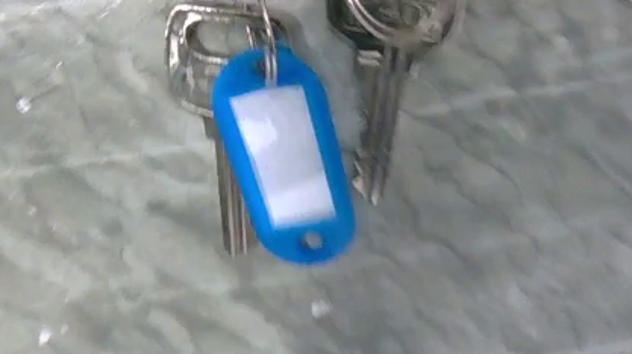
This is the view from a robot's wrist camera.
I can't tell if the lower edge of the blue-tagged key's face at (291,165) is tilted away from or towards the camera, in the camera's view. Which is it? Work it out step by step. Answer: Normal (right, down, forward): x=0.01, y=0.50, z=-0.87
Result: away
